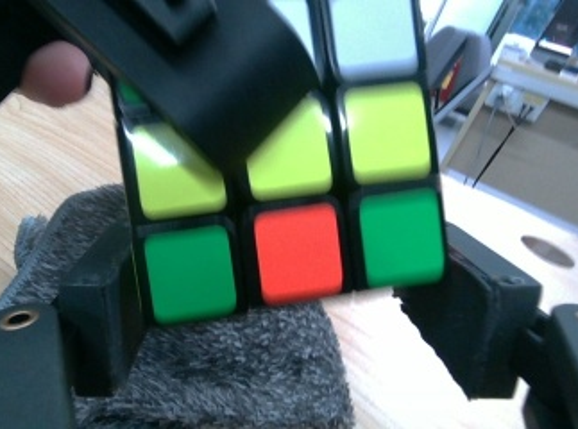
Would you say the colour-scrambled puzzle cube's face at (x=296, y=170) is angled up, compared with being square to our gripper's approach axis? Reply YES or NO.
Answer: YES
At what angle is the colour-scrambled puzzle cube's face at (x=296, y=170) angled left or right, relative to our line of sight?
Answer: 18 degrees right
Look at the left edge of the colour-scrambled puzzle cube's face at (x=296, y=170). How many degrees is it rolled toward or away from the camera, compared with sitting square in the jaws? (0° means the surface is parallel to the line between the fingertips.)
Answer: 10 degrees toward
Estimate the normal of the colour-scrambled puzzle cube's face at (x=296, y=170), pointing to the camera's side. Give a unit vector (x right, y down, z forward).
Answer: [0.29, 0.17, -0.94]
